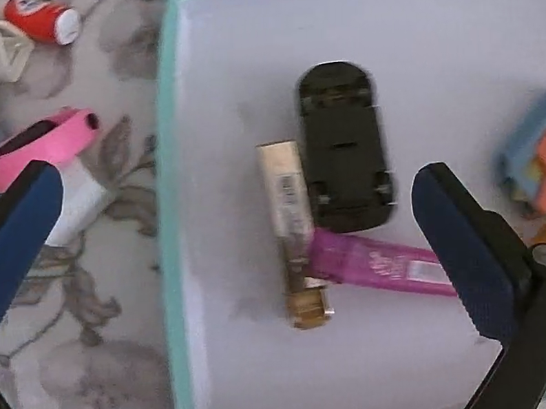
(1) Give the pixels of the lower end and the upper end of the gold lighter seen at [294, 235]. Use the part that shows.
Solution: [306, 328] and [280, 141]
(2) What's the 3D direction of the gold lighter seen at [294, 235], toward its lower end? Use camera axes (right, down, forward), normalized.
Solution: [0.14, 0.98, -0.12]
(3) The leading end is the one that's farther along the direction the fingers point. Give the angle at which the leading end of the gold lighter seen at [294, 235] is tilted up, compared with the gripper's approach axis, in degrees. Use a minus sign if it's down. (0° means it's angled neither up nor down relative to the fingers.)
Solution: 45
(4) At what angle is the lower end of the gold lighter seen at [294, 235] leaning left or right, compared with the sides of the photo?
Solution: right by 8 degrees
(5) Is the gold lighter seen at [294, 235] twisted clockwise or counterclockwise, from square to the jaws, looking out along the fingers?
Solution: counterclockwise
